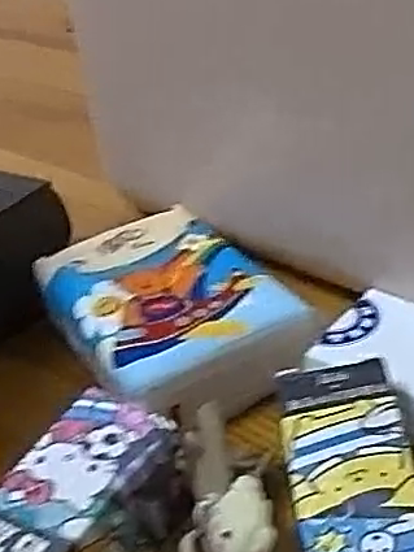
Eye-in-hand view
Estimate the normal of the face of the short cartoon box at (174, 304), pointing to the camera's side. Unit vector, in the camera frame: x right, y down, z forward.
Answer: [-0.08, -0.81, -0.58]
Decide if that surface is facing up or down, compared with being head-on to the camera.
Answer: up
